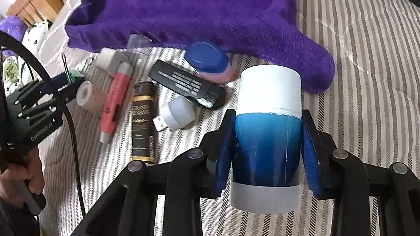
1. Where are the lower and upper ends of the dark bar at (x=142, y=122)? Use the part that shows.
(x=145, y=164) and (x=144, y=80)
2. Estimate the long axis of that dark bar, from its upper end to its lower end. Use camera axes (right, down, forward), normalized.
x=0.12, y=0.94, z=-0.31
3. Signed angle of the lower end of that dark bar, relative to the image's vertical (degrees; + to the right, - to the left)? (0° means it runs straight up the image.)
1
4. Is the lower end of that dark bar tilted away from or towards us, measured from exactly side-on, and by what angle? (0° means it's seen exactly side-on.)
18° towards us
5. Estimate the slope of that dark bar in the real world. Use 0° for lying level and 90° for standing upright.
0°
